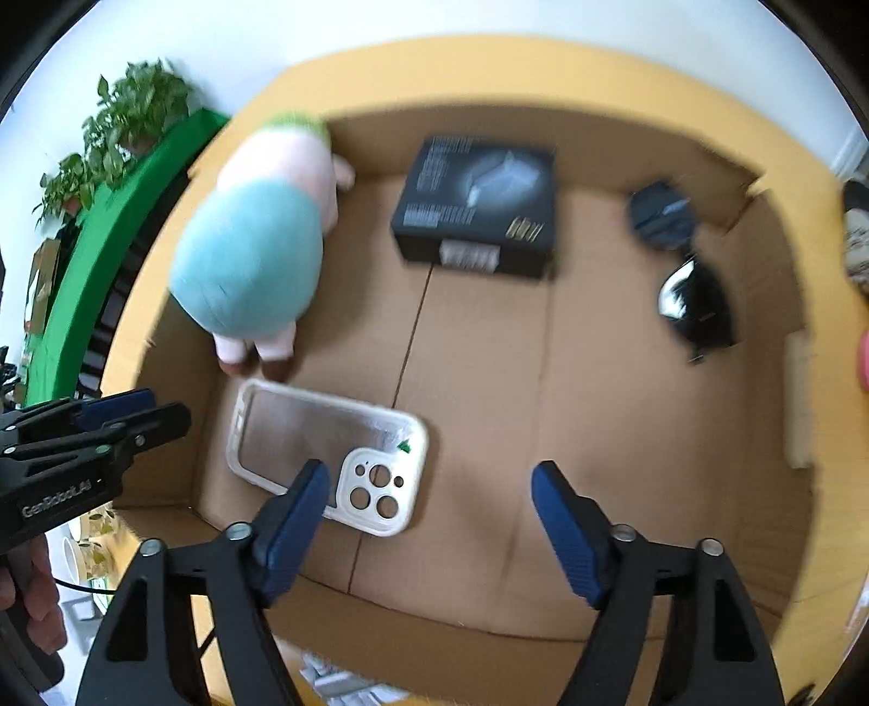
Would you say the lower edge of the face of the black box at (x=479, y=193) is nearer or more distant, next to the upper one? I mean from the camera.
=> Nearer
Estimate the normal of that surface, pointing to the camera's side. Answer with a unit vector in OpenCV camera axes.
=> x=-0.12, y=-0.26, z=-0.96
